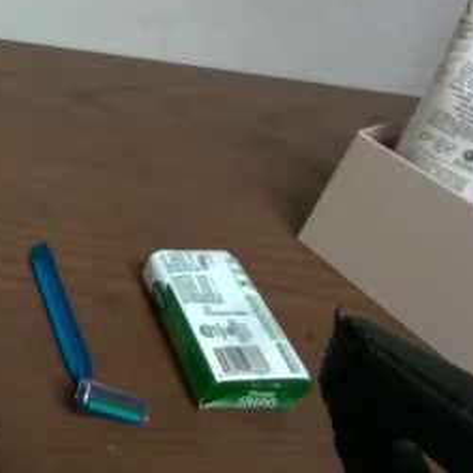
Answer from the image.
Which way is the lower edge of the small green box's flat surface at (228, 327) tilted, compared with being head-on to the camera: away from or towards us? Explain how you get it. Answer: Normal (right, down, forward): [0.37, -0.73, -0.57]
Result: Towards.
